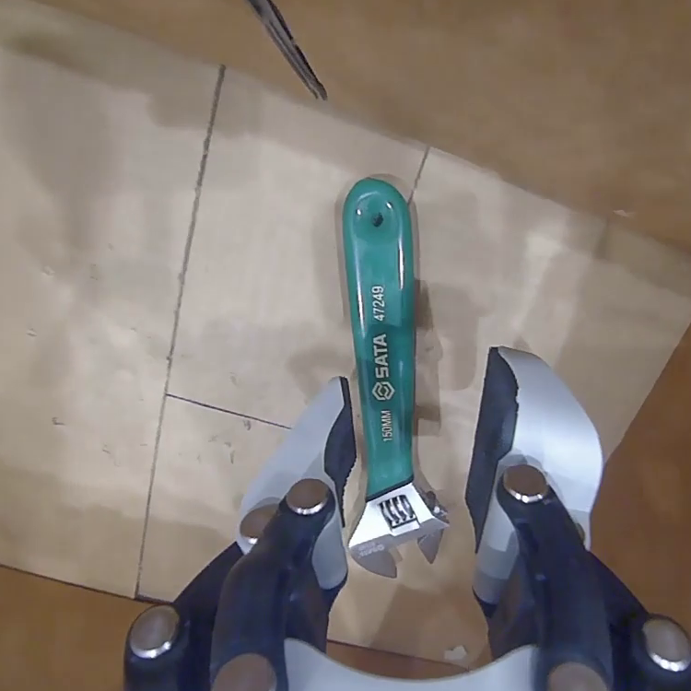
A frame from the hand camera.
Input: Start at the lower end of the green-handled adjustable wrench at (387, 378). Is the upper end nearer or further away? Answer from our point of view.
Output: nearer
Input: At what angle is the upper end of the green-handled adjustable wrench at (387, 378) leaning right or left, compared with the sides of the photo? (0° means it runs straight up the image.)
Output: left by 4 degrees
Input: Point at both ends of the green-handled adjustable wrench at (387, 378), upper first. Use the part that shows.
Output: (371, 178) and (402, 575)
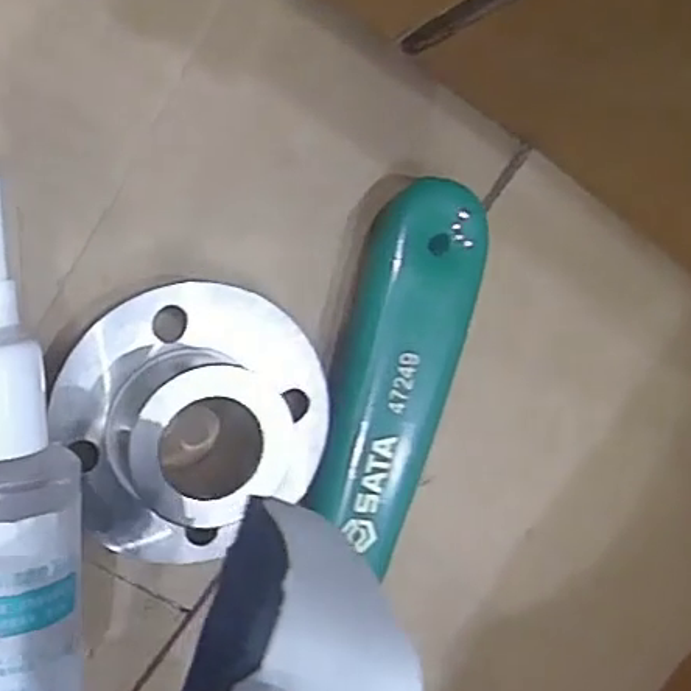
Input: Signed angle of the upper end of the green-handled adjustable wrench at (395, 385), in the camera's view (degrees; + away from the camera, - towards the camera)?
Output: -3
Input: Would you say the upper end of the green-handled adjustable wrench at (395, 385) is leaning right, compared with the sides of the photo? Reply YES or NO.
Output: YES
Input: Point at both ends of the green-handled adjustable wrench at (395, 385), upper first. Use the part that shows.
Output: (447, 178) and (345, 568)
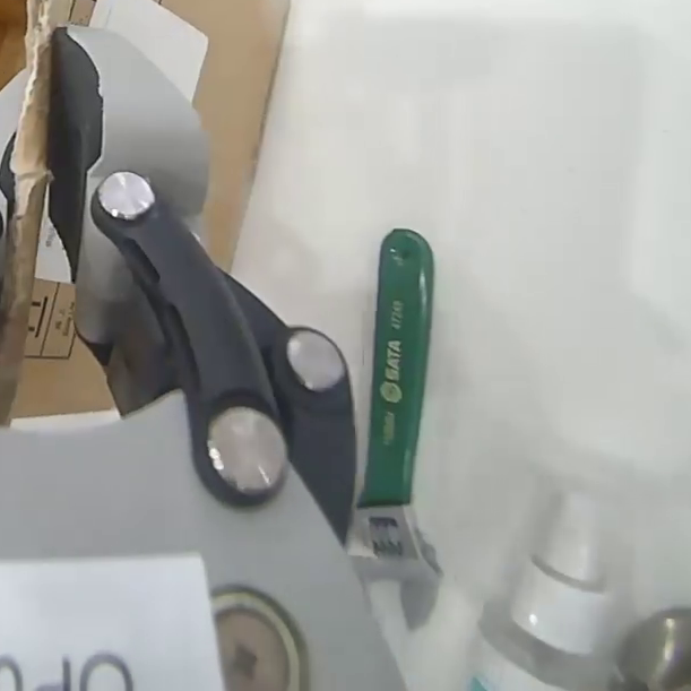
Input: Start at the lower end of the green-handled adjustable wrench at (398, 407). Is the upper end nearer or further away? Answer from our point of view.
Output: nearer
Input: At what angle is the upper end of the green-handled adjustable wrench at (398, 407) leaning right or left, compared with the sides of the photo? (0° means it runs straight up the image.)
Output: right by 4 degrees
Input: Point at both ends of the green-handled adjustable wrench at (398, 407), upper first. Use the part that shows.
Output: (406, 229) and (379, 617)
